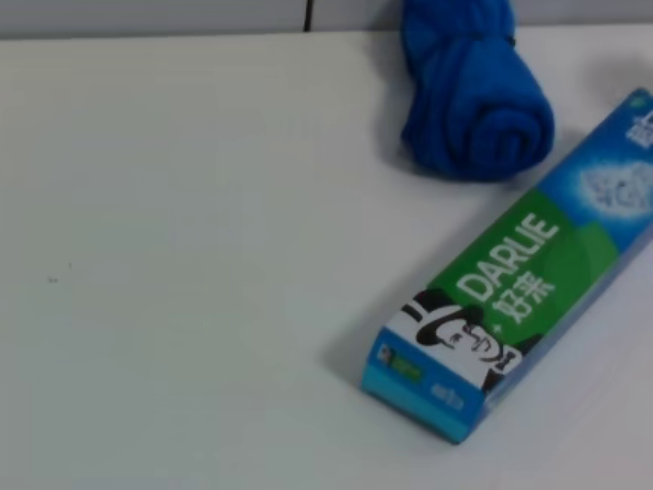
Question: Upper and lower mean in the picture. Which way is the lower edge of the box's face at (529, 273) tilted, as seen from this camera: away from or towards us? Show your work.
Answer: Normal (right, down, forward): x=0.14, y=-0.67, z=-0.73
Result: towards us

